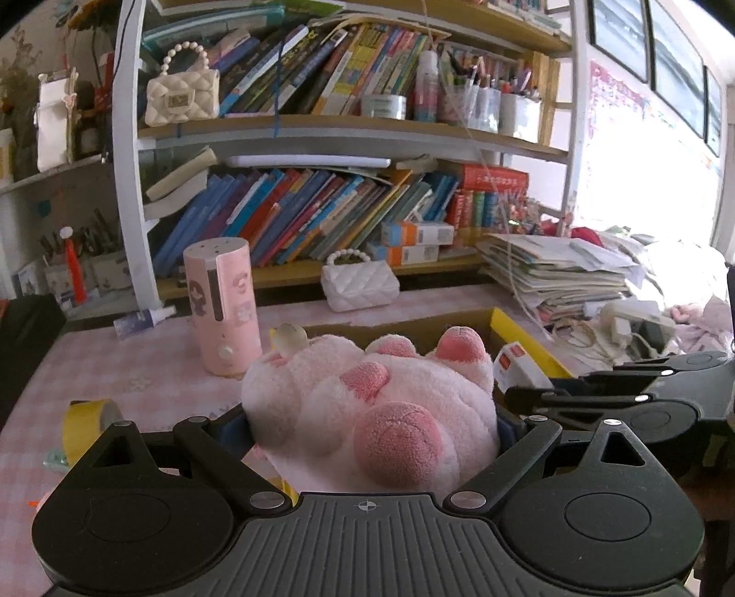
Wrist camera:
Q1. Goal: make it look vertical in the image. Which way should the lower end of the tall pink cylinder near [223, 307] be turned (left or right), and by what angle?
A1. turn it left by 8 degrees

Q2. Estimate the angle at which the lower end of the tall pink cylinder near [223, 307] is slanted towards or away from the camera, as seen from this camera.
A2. away from the camera by 25 degrees

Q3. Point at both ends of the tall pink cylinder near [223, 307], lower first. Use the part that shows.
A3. [234, 376] and [215, 238]

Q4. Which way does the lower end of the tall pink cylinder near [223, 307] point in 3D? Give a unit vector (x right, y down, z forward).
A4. (-0.05, 0.91, 0.41)

